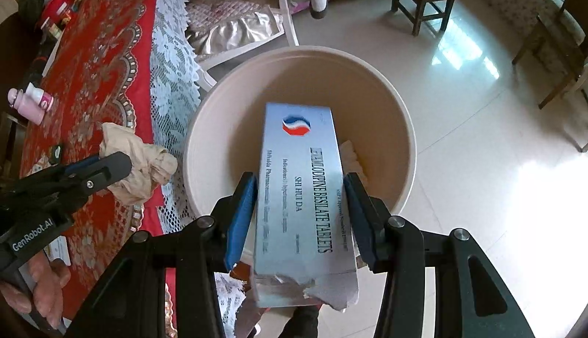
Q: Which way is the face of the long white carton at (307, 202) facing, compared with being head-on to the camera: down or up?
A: Up
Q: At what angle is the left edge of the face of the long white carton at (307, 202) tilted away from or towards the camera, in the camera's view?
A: Towards the camera by 8 degrees
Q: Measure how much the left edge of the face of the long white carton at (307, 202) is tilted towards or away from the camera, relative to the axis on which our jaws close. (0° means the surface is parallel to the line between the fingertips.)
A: Towards the camera by 5 degrees
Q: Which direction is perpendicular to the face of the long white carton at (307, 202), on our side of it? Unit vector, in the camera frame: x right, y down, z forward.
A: (0.08, -0.52, -0.85)
